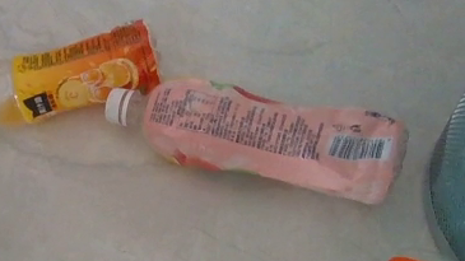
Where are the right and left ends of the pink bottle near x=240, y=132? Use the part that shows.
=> x=400, y=167 and x=106, y=103
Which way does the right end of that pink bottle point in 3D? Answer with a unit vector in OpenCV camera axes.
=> [0.97, 0.23, -0.11]
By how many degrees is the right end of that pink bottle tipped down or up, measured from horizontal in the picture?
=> down by 12°
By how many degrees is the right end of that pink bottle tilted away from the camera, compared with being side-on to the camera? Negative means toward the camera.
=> -6
